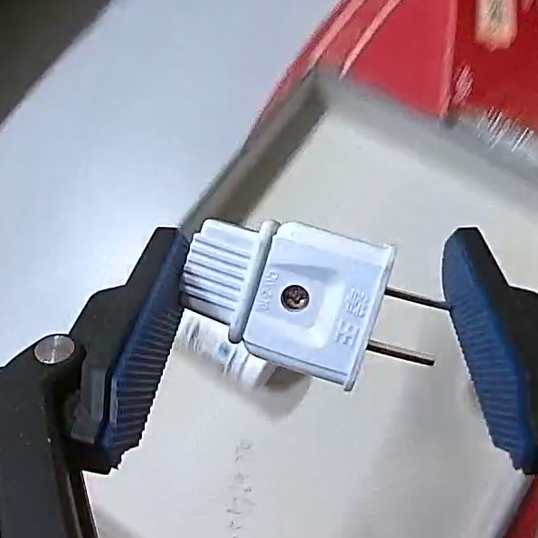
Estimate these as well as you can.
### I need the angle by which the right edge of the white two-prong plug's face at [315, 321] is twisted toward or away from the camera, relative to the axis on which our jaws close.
Away by 6°.

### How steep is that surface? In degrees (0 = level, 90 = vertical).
23°.

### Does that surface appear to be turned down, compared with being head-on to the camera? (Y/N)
Y

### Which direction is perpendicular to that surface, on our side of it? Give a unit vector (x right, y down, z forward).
[0.04, 0.08, -1.00]

